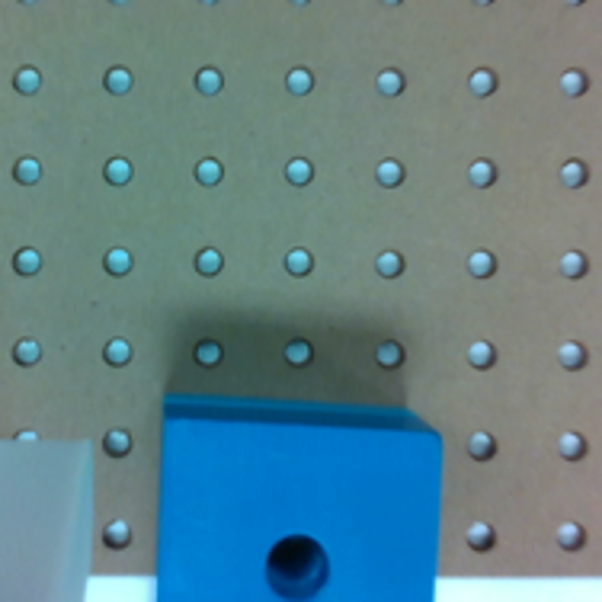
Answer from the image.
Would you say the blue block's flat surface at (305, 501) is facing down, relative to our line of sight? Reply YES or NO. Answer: YES
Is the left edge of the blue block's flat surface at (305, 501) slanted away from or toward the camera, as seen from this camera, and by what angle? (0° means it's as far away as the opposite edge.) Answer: 11 degrees toward the camera
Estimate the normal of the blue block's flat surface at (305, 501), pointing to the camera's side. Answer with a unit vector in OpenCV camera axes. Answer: (0.18, 0.07, -0.98)
